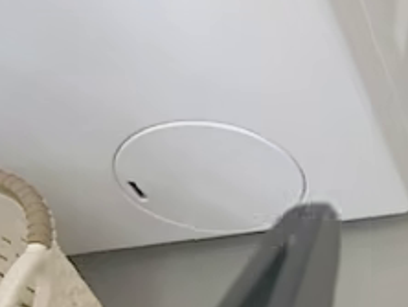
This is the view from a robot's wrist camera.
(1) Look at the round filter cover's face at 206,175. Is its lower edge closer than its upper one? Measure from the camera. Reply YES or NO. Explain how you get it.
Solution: Normal (right, down, forward): [-0.17, 0.79, -0.58]
Result: NO
